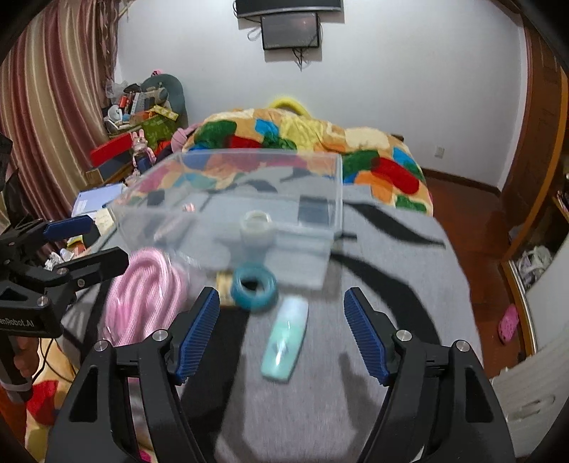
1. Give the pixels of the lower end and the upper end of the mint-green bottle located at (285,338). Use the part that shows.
(273,380) and (297,295)
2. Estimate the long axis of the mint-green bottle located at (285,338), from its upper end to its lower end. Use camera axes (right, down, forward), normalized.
[-0.24, 0.63, -0.74]
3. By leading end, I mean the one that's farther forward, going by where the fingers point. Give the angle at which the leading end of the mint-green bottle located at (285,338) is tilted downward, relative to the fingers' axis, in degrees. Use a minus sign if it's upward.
-27
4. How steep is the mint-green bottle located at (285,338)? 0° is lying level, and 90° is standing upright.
0 deg.
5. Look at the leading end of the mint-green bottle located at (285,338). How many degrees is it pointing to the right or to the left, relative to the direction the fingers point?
Right by 16 deg.
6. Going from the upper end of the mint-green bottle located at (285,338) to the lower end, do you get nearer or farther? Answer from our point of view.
Nearer.
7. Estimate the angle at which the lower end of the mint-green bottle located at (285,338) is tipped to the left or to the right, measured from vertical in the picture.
Left by 16 deg.
